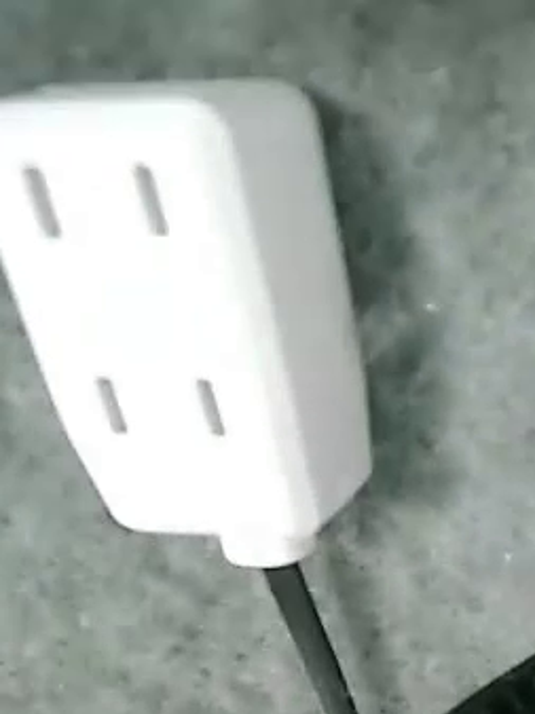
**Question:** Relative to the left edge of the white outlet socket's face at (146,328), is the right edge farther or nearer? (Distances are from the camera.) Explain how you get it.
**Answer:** Normal (right, down, forward): (-0.41, 0.35, -0.84)
Result: Nearer

